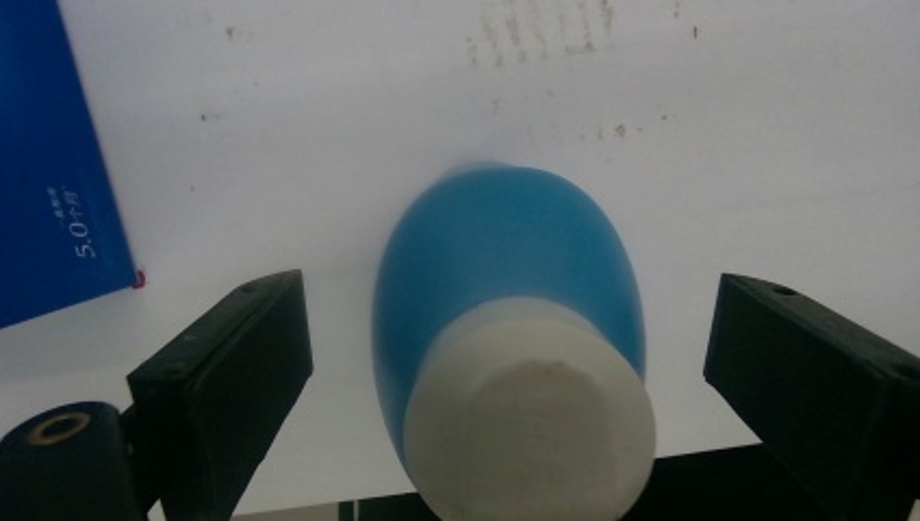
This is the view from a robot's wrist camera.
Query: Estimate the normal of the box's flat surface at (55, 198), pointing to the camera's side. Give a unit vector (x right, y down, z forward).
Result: x=0.99, y=-0.09, z=-0.12
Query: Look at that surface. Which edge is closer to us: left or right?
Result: left
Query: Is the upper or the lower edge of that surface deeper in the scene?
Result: upper
